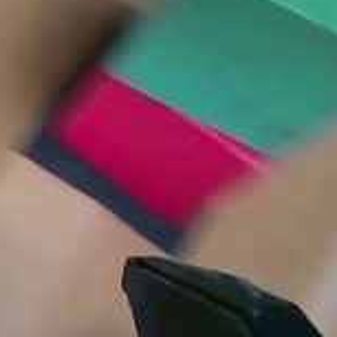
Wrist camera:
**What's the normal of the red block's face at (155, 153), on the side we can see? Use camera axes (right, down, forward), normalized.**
[-0.42, 0.72, -0.55]

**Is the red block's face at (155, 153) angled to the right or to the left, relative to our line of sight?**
left

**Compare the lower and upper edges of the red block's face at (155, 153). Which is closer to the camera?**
upper

